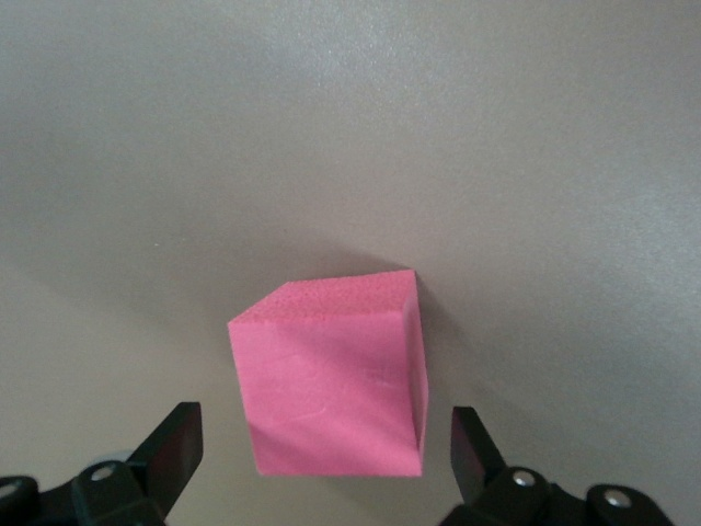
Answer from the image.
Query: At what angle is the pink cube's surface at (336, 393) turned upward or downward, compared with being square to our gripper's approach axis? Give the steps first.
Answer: Normal (right, down, forward): x=-0.21, y=0.20, z=-0.96
Fingers: x=0.01, y=-0.08, z=1.00
Result: 7° down
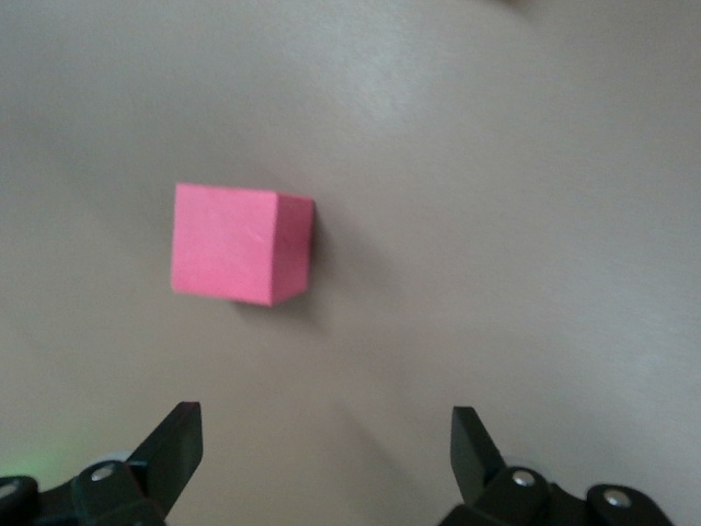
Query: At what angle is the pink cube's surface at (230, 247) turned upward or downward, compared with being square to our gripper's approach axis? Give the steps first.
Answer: Normal (right, down, forward): x=-0.23, y=0.10, z=-0.97
Fingers: x=0.01, y=-0.08, z=1.00
Result: 1° down
